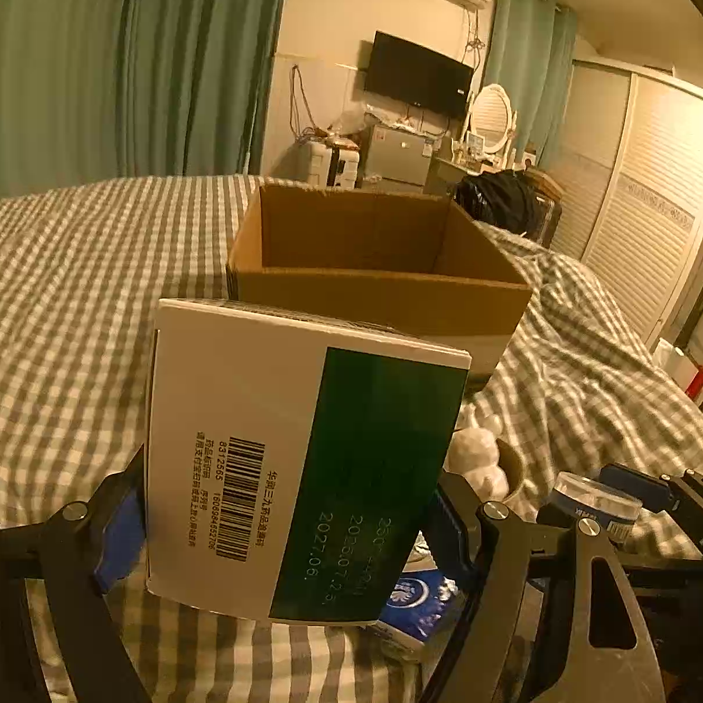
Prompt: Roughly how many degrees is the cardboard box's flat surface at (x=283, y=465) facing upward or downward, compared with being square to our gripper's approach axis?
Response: 9 deg up

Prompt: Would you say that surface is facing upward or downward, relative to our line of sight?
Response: down

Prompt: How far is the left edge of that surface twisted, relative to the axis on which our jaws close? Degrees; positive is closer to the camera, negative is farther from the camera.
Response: -2

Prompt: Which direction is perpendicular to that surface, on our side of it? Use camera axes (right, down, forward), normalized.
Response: [0.16, 0.13, -0.98]

